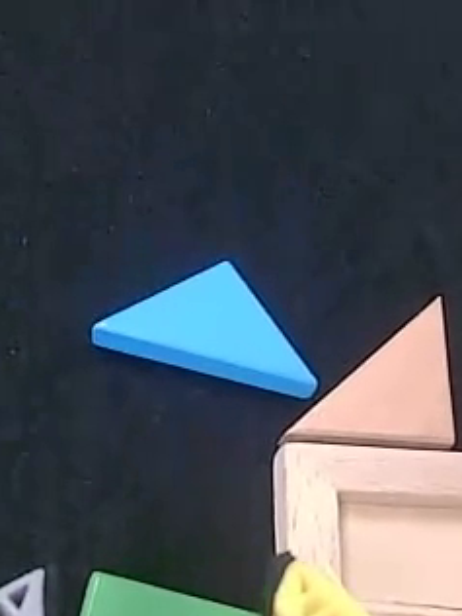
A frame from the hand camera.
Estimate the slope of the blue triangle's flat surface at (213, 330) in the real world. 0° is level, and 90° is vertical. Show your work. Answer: Normal (right, down, forward): x=0.18, y=-0.47, z=-0.86
Up: x=0.20, y=-0.47, z=-0.86
Result: 2°
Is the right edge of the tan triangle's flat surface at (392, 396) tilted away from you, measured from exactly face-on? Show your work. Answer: Normal (right, down, forward): x=0.17, y=-0.48, z=-0.86
Result: yes
